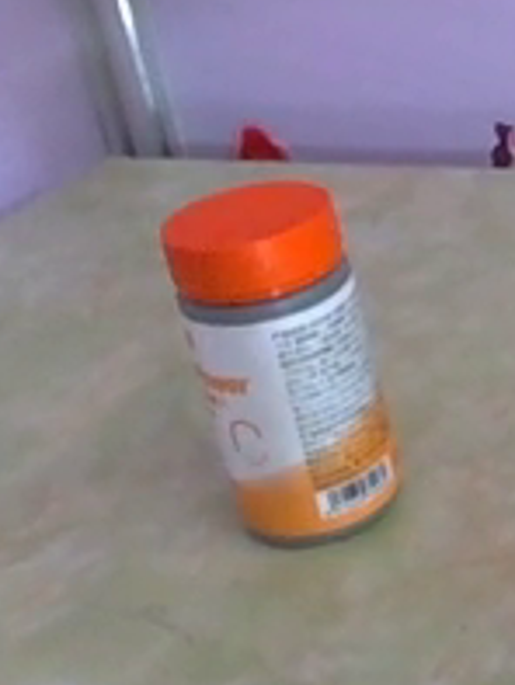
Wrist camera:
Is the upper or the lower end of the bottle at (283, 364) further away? Lower.
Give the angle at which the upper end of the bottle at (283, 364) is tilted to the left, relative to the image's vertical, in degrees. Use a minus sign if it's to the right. 14
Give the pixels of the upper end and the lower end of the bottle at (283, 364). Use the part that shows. (239, 186) and (326, 540)
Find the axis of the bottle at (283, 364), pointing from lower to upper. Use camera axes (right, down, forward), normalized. x=-0.22, y=-0.90, z=-0.38
